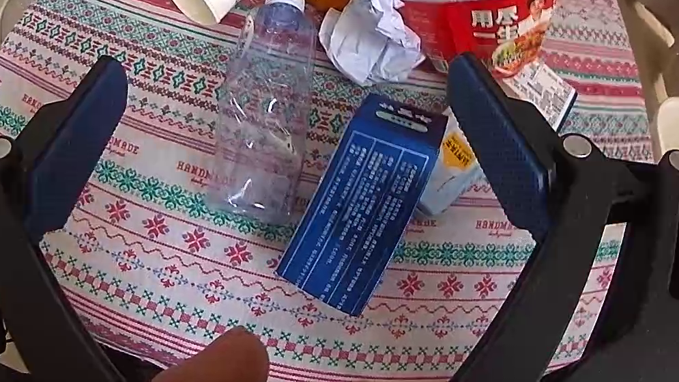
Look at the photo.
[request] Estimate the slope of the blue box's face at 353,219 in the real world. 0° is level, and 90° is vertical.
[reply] 23 degrees.
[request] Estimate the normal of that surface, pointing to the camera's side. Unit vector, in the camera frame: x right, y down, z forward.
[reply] (-0.14, 0.04, -0.99)
